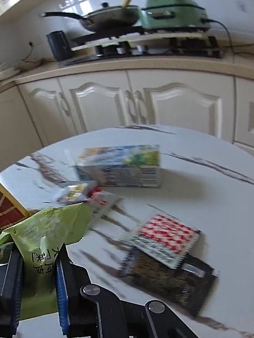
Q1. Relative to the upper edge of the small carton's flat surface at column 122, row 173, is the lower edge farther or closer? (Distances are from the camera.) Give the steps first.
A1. Normal (right, down, forward): (-0.14, 0.57, -0.81)
Result: Farther

